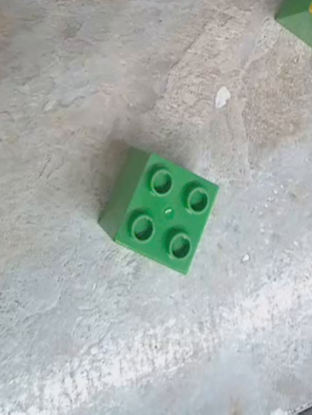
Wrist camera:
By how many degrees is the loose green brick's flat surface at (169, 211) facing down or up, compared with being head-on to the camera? 8° down
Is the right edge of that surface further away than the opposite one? yes
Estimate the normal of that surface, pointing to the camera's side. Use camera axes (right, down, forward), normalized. x=0.19, y=0.14, z=-0.97
